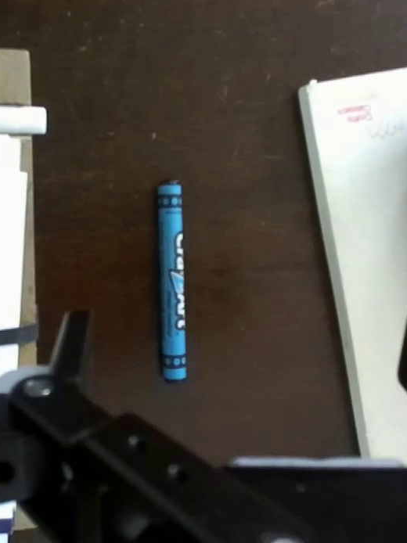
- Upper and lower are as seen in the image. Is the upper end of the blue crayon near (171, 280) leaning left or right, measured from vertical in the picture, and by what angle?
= left by 1 degree
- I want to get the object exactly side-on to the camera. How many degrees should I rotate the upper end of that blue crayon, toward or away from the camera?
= turn it away from the camera by 8 degrees
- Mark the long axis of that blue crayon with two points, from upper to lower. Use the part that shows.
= (169, 181) and (174, 381)
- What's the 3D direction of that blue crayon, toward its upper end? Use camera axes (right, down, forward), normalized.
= x=-0.01, y=-0.99, z=-0.12
